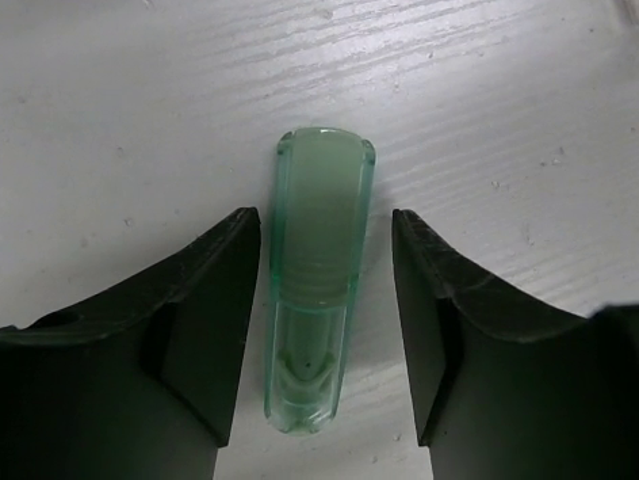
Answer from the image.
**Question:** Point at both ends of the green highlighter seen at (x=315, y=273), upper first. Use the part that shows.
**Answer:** (x=330, y=128) and (x=298, y=434)

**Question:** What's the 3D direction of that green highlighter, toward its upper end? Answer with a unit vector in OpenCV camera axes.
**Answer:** x=0.10, y=-0.97, z=-0.21

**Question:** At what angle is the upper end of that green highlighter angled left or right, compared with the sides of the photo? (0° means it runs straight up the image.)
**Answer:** Right by 6 degrees

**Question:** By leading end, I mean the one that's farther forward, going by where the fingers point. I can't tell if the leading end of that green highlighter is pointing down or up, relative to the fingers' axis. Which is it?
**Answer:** Up

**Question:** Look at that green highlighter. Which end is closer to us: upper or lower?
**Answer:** Upper

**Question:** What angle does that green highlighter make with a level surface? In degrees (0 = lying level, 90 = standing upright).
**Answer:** 4 degrees

